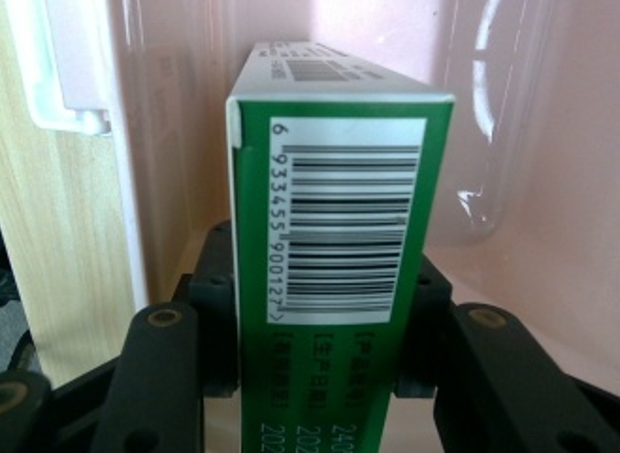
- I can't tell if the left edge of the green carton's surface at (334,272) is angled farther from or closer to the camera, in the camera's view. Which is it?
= Closer to the camera
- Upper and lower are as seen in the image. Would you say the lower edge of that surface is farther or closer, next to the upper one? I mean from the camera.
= Farther
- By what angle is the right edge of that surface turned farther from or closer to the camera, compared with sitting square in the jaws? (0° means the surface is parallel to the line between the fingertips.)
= Farther from the camera by 2 deg
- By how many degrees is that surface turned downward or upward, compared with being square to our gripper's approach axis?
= Downward by 5 deg
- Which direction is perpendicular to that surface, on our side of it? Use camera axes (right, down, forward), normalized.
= [0.14, 0.39, -0.91]
